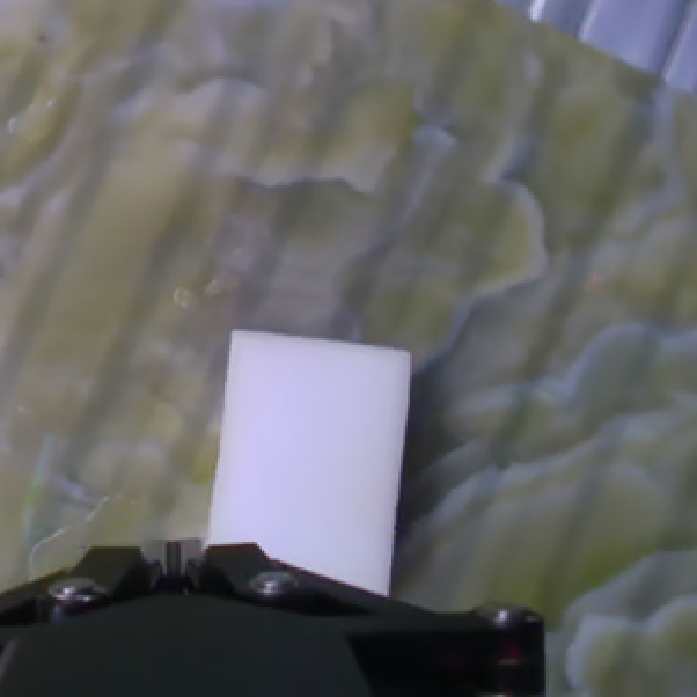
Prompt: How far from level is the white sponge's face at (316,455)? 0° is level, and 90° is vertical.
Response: 7°

